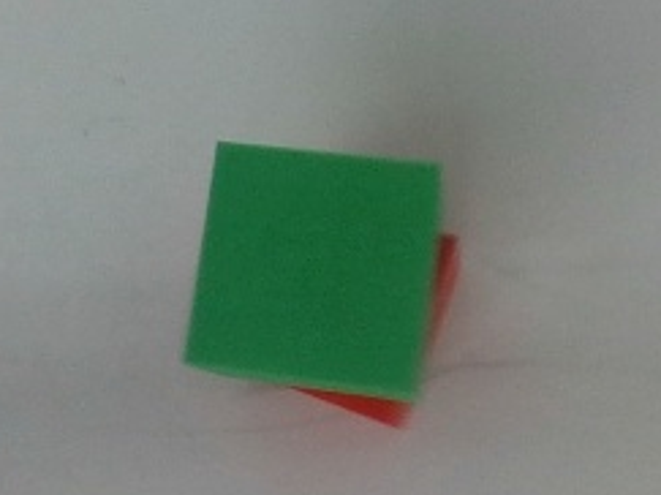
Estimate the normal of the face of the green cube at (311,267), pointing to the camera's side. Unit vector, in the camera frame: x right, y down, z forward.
[-0.12, -0.12, -0.99]
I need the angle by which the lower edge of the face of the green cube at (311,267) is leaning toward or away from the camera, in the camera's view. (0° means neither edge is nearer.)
6 degrees toward the camera
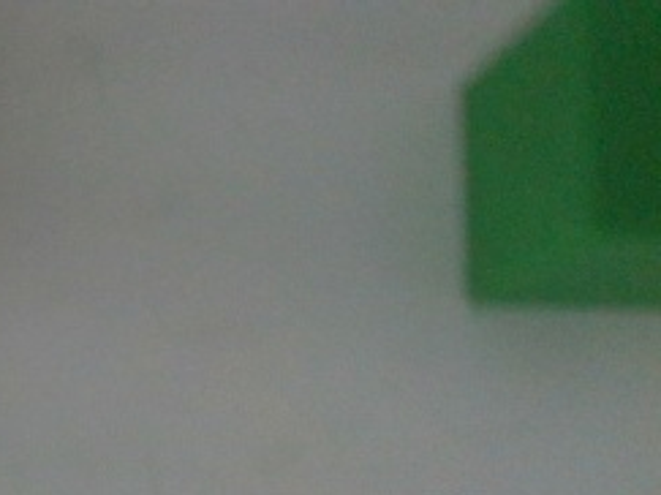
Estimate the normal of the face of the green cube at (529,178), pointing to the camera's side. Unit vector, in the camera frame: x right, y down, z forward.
[-0.97, 0.01, -0.26]
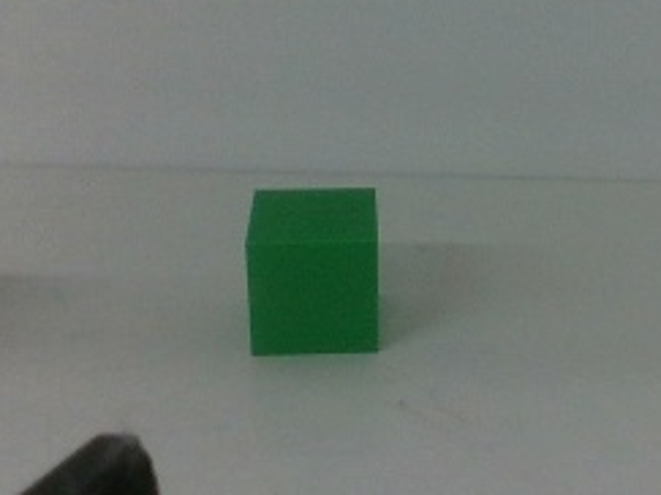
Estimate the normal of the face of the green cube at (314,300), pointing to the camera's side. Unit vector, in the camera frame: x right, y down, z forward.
[0.06, 0.48, -0.87]
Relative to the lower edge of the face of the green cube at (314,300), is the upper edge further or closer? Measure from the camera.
closer
